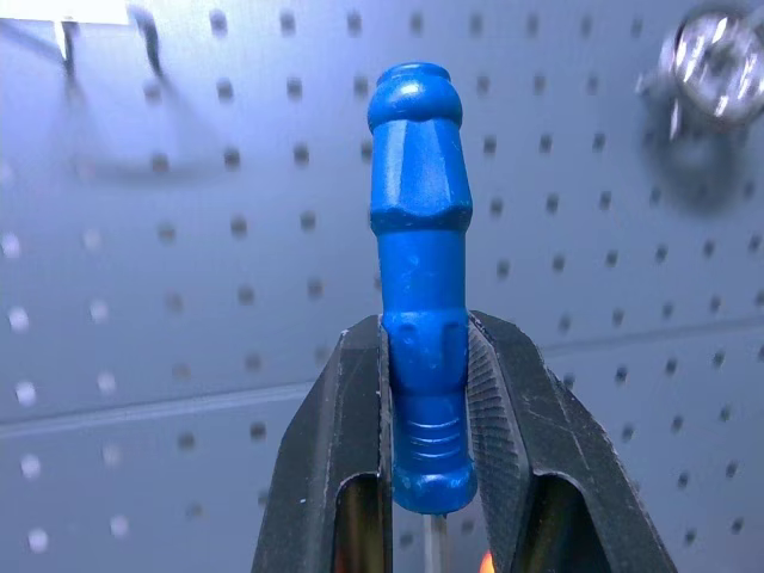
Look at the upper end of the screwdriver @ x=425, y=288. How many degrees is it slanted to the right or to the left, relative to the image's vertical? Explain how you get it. Ends: upper x=413, y=63; lower x=437, y=515
Result: 3° left.
